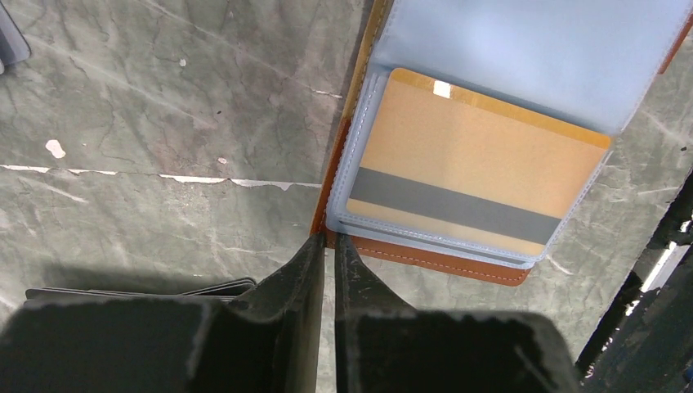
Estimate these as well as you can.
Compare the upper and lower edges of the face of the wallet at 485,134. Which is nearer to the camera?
Upper.
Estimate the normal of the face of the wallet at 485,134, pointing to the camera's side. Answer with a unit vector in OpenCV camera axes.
x=0.04, y=0.43, z=-0.90
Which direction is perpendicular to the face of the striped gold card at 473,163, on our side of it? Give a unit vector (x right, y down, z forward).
x=0.03, y=0.46, z=-0.89
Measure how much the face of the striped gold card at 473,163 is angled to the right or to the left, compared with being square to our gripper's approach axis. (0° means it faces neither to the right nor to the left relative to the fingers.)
2° right.
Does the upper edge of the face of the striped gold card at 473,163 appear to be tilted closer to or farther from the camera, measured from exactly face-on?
Closer.
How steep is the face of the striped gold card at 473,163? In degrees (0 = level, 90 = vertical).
1°.
